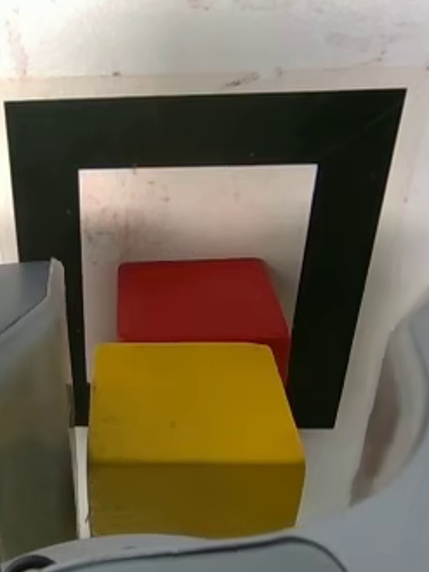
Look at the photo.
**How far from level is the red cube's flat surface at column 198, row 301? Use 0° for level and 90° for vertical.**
88°

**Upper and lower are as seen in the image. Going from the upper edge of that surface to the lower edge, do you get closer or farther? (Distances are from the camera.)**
closer

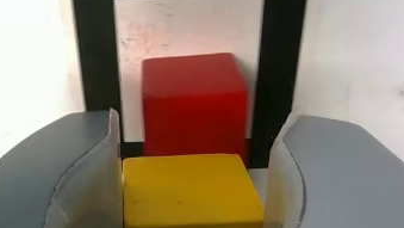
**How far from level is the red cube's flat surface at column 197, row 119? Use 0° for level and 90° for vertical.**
3°

